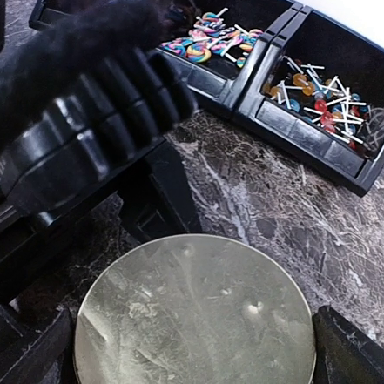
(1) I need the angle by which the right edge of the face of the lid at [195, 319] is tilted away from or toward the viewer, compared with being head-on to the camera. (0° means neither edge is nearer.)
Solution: 3° away
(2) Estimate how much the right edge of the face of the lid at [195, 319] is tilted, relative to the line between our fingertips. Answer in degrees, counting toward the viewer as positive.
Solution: -3
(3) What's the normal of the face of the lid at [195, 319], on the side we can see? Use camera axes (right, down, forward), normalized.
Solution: [0.03, -0.53, -0.85]
